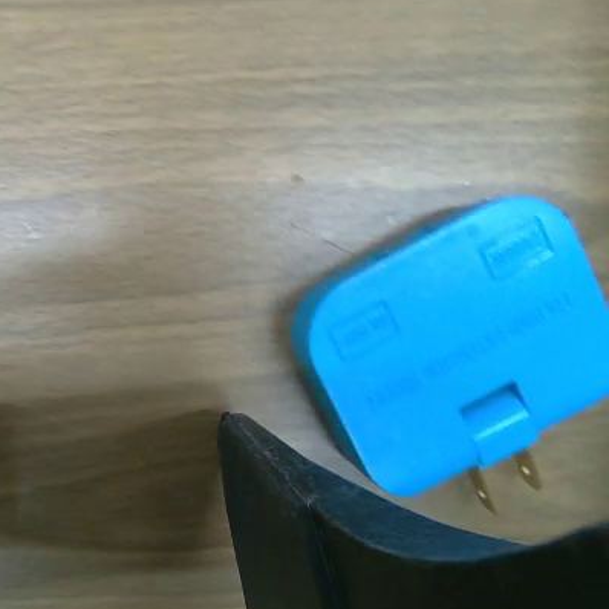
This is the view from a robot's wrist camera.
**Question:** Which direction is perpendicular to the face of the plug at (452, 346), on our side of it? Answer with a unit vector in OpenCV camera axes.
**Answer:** (0.26, 0.05, -0.96)

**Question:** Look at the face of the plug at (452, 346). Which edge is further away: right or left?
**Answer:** right

